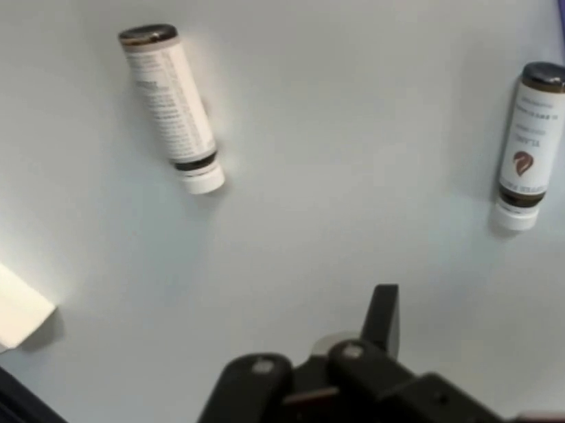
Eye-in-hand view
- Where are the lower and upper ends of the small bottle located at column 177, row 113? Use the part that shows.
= column 208, row 191 and column 141, row 26
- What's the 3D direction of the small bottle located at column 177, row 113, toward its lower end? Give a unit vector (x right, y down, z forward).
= (0.24, 0.84, 0.49)
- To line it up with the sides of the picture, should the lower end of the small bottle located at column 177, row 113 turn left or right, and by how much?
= Turn it 22° left.
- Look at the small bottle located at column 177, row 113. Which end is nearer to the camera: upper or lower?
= Upper.
